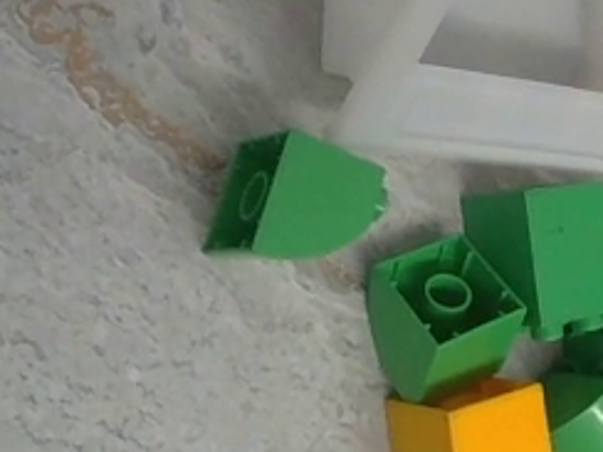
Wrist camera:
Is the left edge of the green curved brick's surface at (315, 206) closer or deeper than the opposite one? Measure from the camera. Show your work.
Normal (right, down, forward): x=0.44, y=0.01, z=-0.90
Result: Closer.
